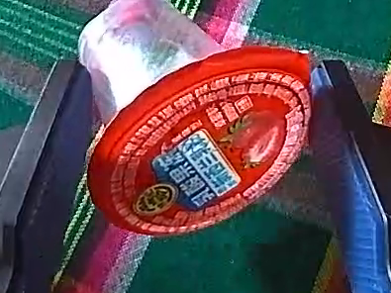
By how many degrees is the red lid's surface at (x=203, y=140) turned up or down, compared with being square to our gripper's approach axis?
Down by 12 degrees
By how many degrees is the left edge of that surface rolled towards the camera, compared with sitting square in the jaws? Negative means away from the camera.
22
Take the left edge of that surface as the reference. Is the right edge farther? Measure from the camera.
Yes
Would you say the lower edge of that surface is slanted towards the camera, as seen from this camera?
No
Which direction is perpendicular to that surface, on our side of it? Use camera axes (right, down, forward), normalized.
(0.37, 0.68, -0.63)
